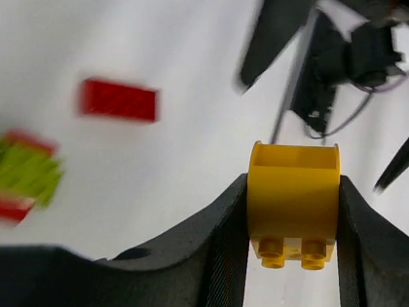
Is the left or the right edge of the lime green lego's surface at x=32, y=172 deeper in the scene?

The right edge.

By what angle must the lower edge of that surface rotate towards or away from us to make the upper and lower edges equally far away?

Turn it away from us by 5 degrees.

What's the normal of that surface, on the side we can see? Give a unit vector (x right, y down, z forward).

[0.57, -0.12, -0.81]

